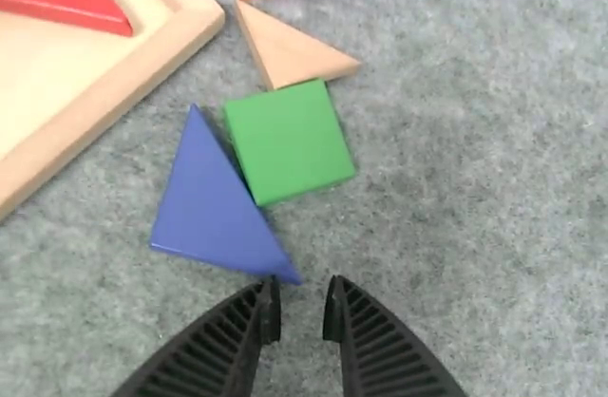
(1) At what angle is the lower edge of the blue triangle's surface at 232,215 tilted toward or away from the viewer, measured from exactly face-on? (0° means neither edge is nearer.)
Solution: Toward by 8°
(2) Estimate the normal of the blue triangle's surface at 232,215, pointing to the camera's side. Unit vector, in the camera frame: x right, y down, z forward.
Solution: (0.18, -0.17, -0.97)
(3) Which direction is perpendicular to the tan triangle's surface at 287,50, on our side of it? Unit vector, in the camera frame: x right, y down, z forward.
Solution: (0.21, -0.23, -0.95)
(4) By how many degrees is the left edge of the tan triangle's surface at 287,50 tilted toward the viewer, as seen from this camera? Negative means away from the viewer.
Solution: 12
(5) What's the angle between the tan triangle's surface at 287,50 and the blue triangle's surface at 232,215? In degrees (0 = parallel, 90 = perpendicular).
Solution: 4°
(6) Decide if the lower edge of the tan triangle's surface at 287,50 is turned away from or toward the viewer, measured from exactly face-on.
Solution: Toward
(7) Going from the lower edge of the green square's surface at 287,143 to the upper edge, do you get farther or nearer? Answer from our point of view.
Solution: Farther
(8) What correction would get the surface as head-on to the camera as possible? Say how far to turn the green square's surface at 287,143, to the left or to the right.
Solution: Turn it left by 10°
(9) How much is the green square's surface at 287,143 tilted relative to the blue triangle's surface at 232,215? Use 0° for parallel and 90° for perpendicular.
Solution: 1°
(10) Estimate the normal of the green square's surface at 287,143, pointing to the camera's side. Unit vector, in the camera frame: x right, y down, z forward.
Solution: (0.20, -0.17, -0.97)
